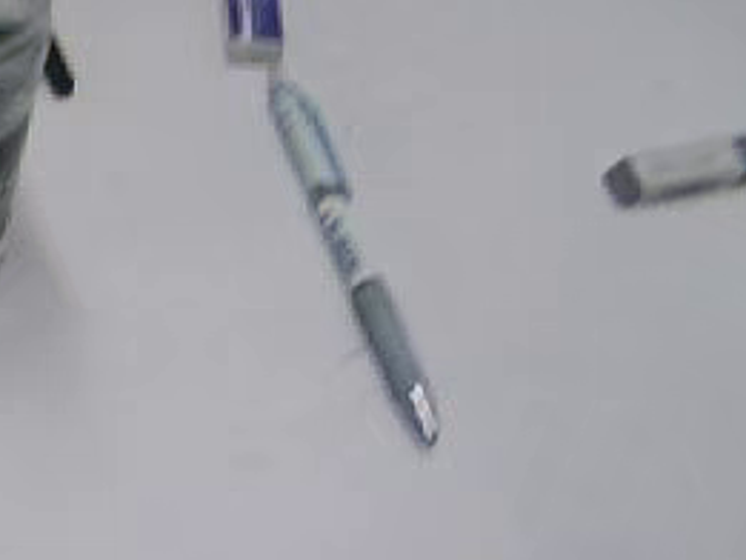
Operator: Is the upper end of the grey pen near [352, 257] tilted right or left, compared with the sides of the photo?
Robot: Left
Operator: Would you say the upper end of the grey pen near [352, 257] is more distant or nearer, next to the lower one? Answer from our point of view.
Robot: More distant
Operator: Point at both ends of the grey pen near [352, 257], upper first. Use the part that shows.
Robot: [276, 71] and [430, 445]
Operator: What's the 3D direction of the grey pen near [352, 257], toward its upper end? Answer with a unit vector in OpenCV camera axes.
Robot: [-0.34, -0.82, 0.46]
